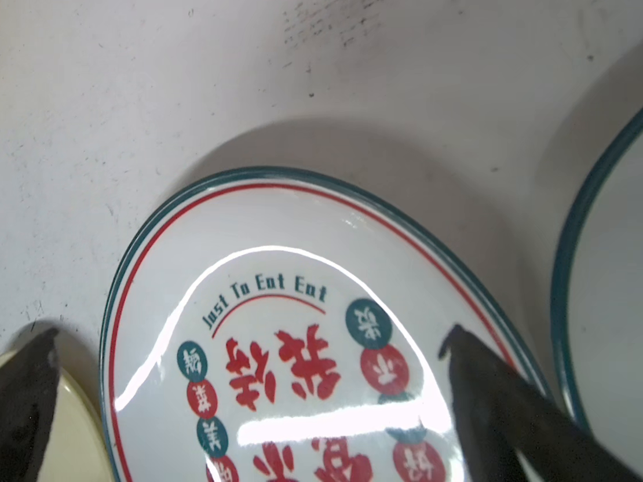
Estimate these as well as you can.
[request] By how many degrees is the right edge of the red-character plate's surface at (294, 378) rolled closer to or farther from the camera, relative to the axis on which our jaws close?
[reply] 28 deg closer to the camera.
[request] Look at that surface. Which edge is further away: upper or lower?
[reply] The lower edge.
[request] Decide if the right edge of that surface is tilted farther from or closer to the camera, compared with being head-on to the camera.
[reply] Closer to the camera.
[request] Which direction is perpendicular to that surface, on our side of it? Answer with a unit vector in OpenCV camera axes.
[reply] [-0.30, 0.26, -0.92]
